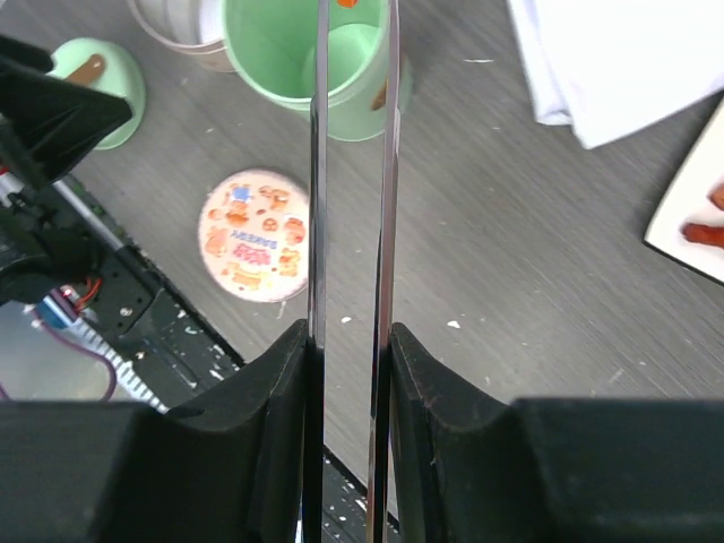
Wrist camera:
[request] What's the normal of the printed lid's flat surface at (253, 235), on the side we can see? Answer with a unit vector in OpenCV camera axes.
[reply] [-0.19, 0.14, -0.97]
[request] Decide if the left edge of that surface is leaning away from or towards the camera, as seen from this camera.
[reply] Away from the camera.
